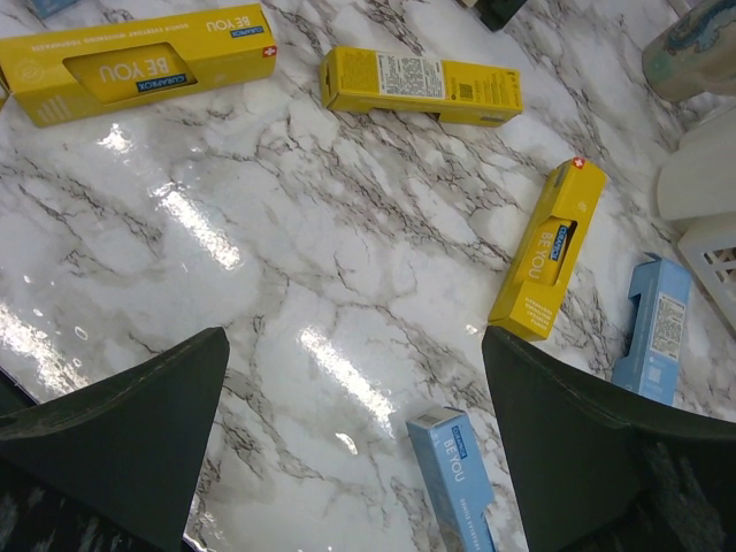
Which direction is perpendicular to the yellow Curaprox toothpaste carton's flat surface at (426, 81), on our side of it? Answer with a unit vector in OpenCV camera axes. (0.31, -0.12, -0.94)
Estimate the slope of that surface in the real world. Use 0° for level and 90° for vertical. 2 deg.
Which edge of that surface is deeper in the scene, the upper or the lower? Upper.
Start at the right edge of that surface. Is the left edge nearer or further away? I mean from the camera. Nearer.
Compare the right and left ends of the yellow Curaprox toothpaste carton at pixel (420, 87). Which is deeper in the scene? Right.
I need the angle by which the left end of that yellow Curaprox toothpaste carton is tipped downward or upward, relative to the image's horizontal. Up by 9 deg.
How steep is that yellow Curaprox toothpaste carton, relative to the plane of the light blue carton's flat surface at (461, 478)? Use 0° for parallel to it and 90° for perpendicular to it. 1 deg.
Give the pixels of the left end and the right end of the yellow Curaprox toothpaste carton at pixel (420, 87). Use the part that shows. (319, 71) and (523, 104)
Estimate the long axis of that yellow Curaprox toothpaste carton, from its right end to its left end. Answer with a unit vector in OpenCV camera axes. (-0.95, 0.00, -0.33)
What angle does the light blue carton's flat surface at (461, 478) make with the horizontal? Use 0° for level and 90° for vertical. 1 deg.
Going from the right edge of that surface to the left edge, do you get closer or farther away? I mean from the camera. Closer.
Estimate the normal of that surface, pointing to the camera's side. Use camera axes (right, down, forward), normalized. (0.30, -0.15, -0.94)
